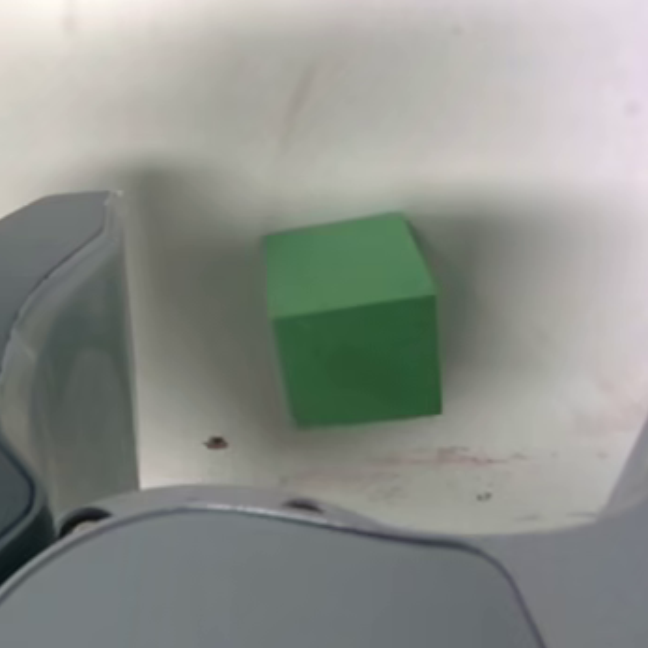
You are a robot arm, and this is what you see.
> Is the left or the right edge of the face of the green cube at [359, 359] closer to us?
the left edge
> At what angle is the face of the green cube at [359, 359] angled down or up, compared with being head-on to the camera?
down by 39°
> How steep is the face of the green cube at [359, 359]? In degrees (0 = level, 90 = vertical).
2°
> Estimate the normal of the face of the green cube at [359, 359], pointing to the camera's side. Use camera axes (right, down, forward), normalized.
[0.14, 0.58, -0.80]
